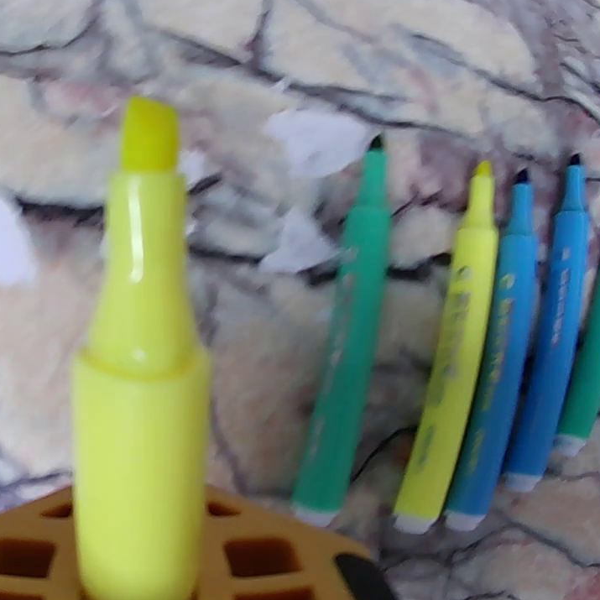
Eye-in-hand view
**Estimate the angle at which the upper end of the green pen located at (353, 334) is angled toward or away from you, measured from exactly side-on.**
7 degrees away.

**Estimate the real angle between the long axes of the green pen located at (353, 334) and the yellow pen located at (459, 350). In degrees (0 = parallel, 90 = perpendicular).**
4 degrees.

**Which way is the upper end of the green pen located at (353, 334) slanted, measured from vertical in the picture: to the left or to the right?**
Right.

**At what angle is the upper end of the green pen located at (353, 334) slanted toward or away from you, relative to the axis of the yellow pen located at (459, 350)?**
1 degree toward.

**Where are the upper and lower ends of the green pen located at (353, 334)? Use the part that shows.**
(375, 136) and (310, 524)

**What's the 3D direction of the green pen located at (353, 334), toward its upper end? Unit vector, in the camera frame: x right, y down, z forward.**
x=0.15, y=-0.98, z=0.15

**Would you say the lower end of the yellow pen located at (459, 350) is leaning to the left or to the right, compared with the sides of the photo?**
Left.

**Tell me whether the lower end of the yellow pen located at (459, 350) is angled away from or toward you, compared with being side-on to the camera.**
Toward.

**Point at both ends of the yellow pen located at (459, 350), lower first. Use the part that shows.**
(407, 532) and (483, 161)

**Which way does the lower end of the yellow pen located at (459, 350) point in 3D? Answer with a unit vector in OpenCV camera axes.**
x=-0.23, y=0.96, z=-0.17

